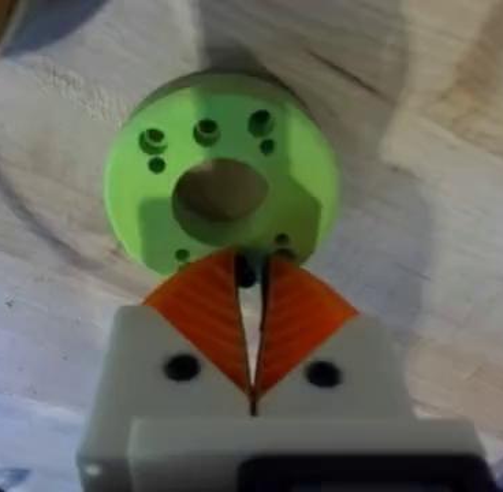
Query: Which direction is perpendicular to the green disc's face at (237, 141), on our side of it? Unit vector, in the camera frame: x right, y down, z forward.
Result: x=0.03, y=0.55, z=-0.84
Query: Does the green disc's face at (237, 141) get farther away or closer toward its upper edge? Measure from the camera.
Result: closer
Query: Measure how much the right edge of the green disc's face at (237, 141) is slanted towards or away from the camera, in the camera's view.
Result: away from the camera by 1°
